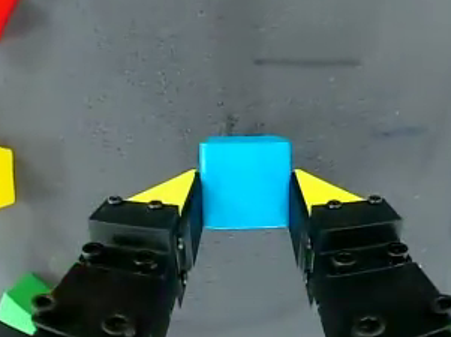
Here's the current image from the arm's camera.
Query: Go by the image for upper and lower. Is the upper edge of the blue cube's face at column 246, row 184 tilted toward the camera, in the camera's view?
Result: yes
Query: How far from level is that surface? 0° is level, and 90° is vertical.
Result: 3 degrees
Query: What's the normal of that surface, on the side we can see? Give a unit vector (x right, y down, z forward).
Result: x=-0.03, y=0.21, z=-0.98
